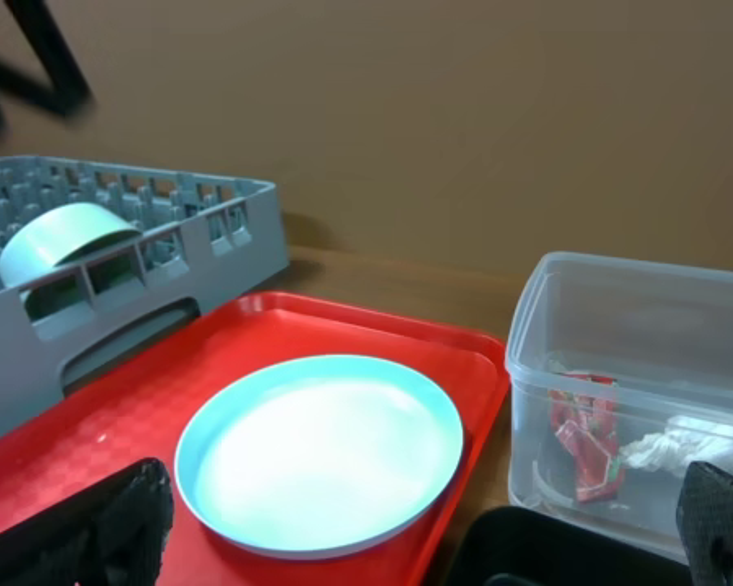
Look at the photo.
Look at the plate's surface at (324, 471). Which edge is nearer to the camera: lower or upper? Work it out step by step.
Normal (right, down, forward): (-0.04, -0.90, -0.44)
Result: the lower edge

